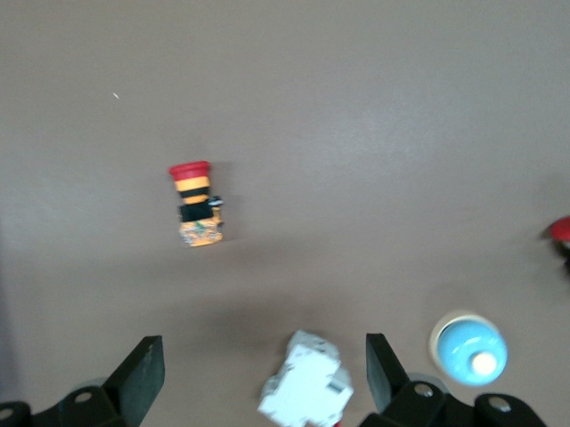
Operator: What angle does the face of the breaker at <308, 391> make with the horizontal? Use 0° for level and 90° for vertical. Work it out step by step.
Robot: Normal (right, down, forward): [-0.04, 0.05, -1.00]
Up: [-0.05, 0.06, -1.00]
Result: 1 degree
